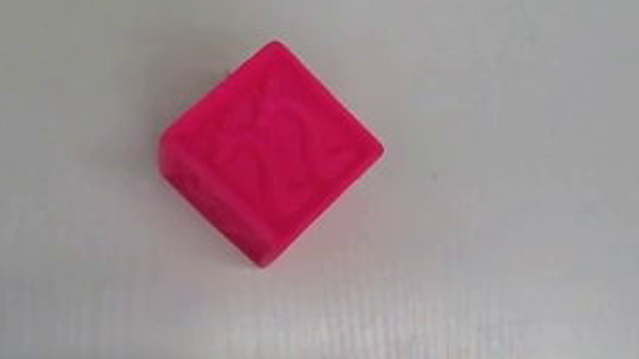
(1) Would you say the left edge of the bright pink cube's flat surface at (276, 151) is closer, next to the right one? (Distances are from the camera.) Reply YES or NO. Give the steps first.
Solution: Normal (right, down, forward): x=0.20, y=-0.18, z=-0.96
Result: YES
